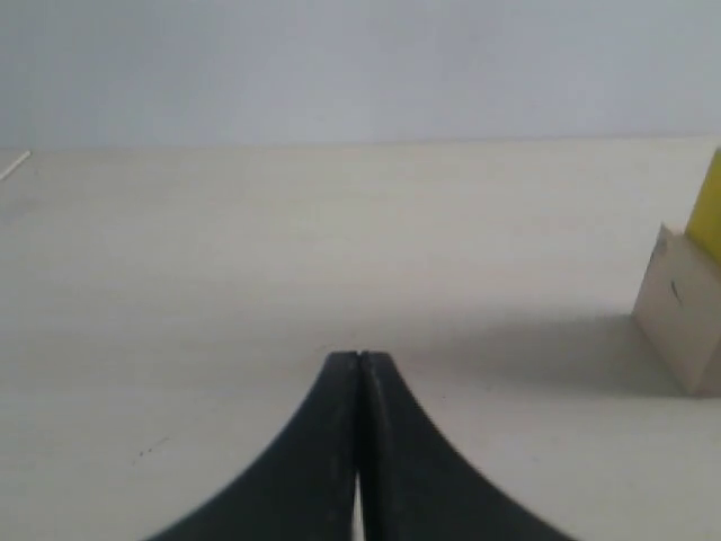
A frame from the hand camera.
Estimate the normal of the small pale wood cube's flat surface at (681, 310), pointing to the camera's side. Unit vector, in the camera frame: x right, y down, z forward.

x=-1.00, y=0.05, z=-0.02

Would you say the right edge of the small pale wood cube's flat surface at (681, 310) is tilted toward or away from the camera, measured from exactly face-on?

Toward

